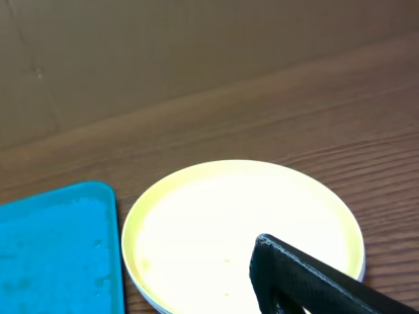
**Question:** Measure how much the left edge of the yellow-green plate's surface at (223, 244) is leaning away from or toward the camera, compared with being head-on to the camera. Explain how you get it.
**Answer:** Normal (right, down, forward): x=-0.15, y=-0.80, z=-0.58
Result: 7 degrees away

